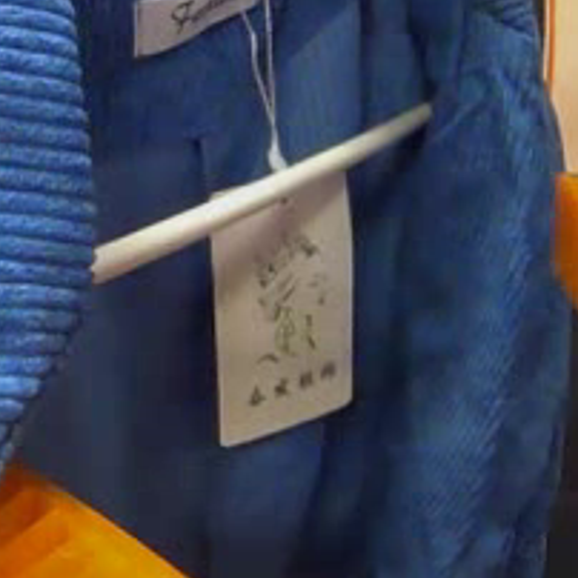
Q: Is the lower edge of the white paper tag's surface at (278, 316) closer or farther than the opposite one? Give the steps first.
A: Normal (right, down, forward): (0.64, 0.23, -0.73)
Result: Farther
